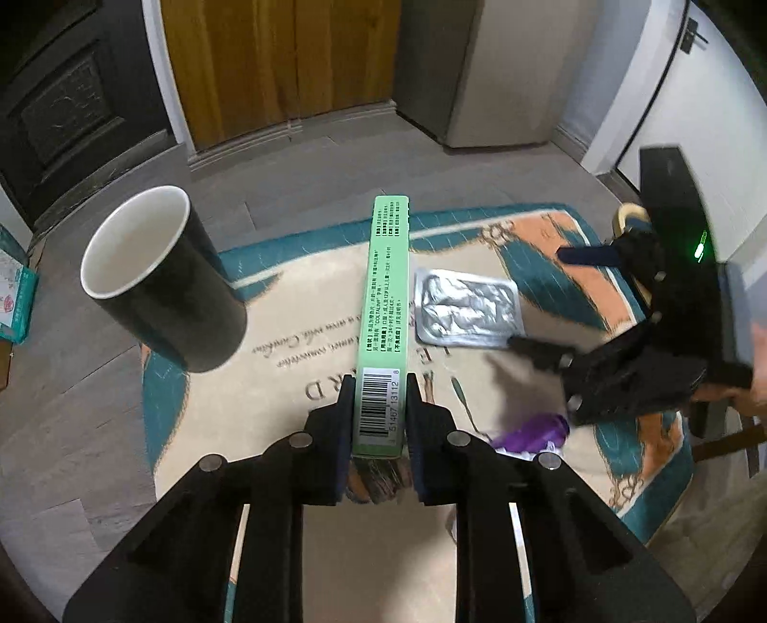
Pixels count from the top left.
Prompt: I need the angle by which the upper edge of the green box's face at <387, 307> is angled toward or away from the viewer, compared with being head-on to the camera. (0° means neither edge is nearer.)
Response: away by 28 deg

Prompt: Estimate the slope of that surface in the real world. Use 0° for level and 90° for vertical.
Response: 5 deg

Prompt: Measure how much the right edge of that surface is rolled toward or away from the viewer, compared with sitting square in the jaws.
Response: toward by 1 deg

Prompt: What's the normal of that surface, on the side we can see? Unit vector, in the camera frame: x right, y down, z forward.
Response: x=0.01, y=-0.45, z=-0.89

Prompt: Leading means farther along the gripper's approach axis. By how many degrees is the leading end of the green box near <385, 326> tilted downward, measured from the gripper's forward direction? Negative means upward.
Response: -48

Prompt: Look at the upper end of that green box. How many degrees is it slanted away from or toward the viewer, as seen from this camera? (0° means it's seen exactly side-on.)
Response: away by 30 deg

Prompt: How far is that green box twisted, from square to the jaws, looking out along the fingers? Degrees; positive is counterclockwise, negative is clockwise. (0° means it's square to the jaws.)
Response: -4

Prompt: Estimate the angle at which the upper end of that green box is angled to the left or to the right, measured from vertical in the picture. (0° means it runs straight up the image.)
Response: right by 3 deg

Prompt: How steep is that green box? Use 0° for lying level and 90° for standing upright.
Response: 1 deg

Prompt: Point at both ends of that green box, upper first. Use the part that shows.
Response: <390, 195> and <379, 458>

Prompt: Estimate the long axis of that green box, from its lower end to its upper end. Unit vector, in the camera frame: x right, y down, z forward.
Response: x=0.04, y=-0.89, z=0.46

